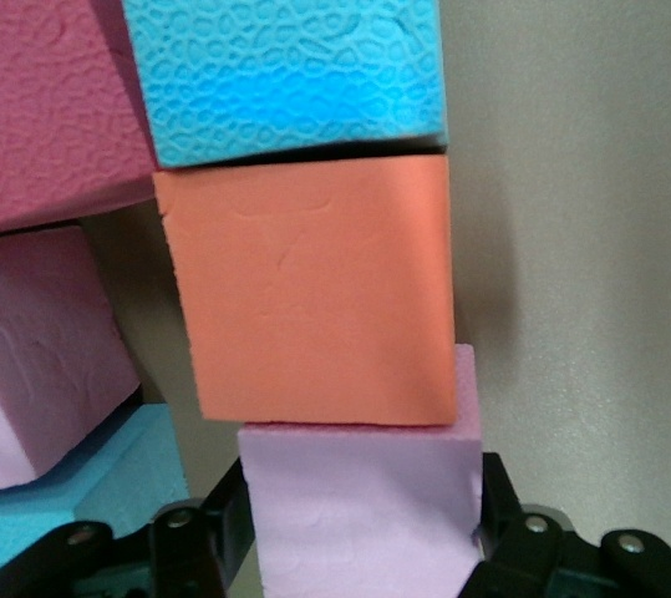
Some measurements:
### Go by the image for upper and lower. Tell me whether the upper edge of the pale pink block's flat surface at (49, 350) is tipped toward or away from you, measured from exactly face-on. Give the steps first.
Normal (right, down, forward): (0.97, -0.21, -0.14)
Result: Away.

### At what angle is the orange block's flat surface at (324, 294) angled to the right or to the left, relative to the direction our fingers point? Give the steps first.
Normal (right, down, forward): (-0.24, 0.26, -0.93)
Fingers: (0.14, -0.08, 0.99)
Result: Left by 6 degrees.

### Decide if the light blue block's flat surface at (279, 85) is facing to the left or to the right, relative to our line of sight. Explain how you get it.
Normal (right, down, forward): (-0.23, 0.27, -0.94)
Result: Left.

